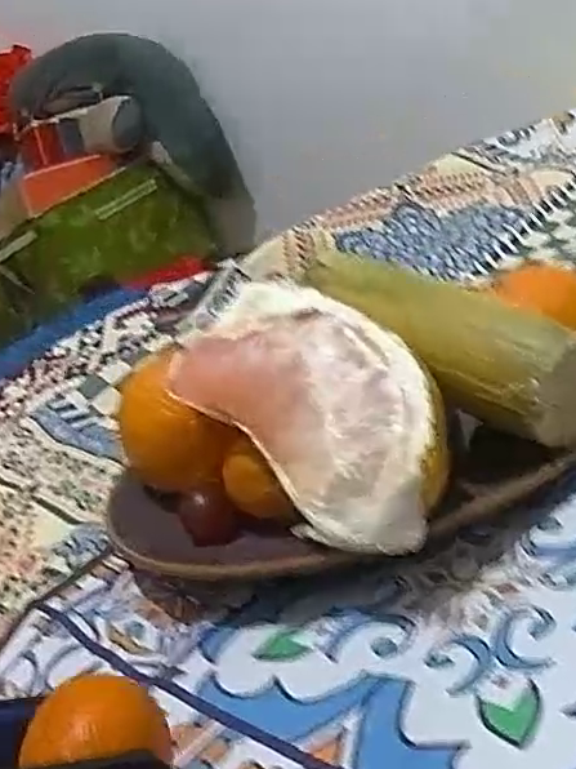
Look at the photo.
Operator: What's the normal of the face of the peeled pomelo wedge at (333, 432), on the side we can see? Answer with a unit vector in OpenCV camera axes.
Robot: x=-0.50, y=-0.51, z=-0.70
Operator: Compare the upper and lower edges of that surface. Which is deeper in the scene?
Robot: Upper
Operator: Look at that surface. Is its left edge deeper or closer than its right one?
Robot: Deeper
